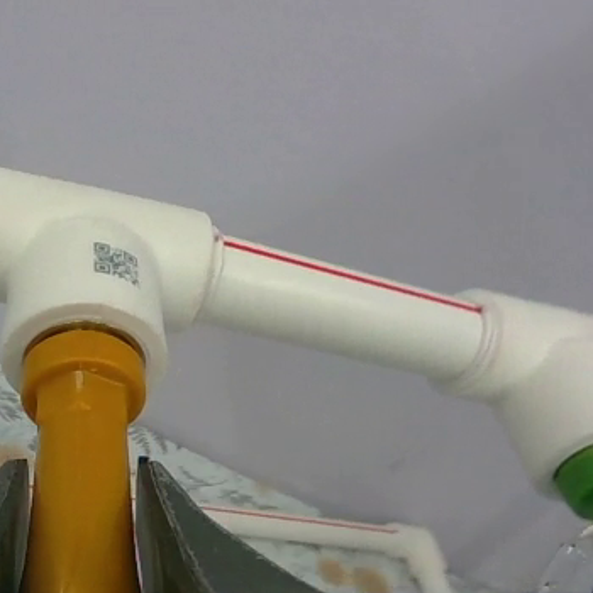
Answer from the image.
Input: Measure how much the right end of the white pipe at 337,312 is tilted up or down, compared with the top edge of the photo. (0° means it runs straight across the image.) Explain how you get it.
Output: Ends: right 477,351; left 210,277
Result: Down by 16°.
